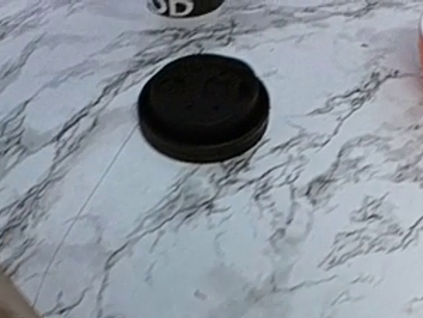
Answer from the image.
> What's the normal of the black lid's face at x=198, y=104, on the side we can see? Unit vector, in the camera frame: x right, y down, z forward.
(-0.03, -0.62, -0.78)
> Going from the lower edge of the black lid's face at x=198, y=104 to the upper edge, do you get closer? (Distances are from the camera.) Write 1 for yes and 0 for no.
0
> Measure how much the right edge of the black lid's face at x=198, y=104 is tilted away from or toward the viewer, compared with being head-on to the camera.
4° toward the viewer
